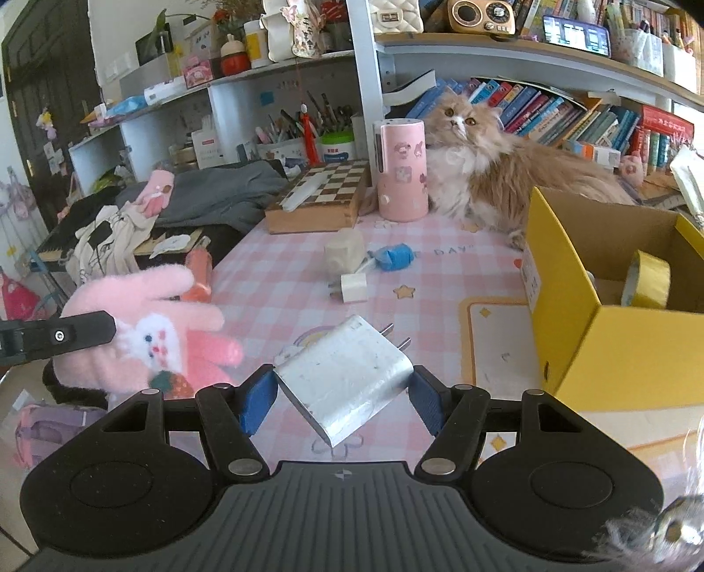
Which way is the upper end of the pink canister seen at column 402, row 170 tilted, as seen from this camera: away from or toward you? Toward me.
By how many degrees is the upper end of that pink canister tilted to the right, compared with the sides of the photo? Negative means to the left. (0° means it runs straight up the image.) -4
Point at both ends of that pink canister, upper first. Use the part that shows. column 398, row 118 and column 405, row 222
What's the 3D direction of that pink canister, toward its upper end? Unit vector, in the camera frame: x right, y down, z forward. [-0.12, -0.81, -0.57]
